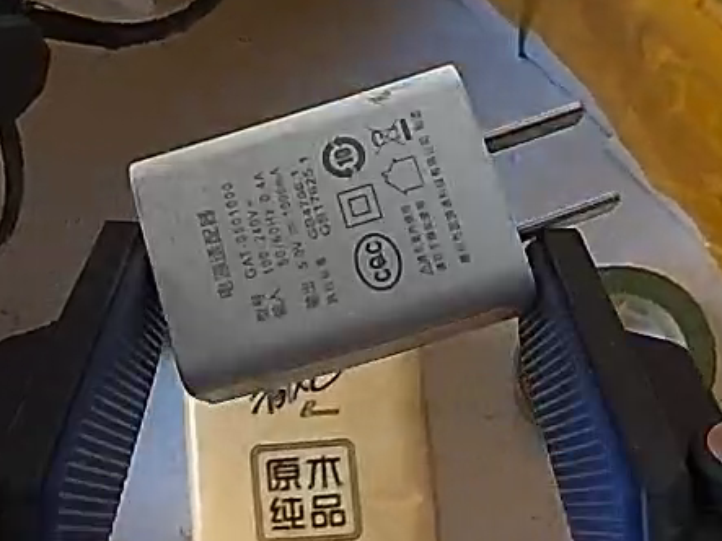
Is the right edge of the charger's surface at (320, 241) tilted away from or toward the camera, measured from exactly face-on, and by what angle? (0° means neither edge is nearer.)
toward by 6°
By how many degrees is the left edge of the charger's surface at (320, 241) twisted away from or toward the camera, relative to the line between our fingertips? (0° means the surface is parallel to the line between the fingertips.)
away by 5°
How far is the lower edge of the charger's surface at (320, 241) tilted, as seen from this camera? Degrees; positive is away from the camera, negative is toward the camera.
-12
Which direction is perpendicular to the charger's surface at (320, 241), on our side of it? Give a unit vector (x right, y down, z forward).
(-0.07, -0.18, -0.98)
